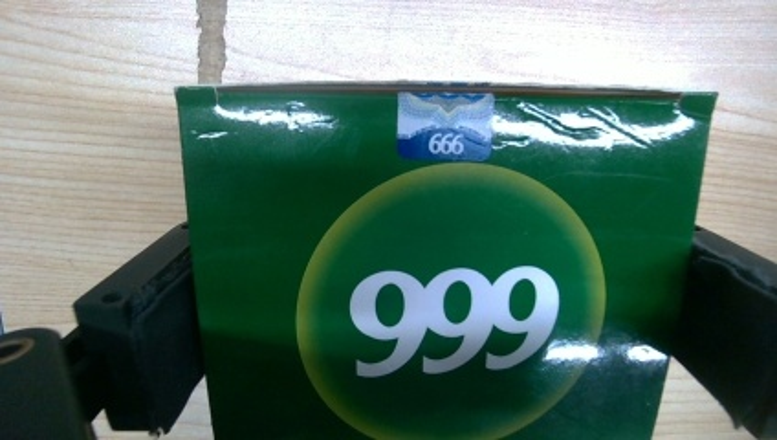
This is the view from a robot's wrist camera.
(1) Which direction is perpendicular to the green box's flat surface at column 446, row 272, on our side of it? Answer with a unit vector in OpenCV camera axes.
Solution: x=0.05, y=0.21, z=-0.98
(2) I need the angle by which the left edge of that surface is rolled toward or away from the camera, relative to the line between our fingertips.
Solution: toward by 3 degrees
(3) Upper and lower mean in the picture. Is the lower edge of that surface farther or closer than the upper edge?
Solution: farther
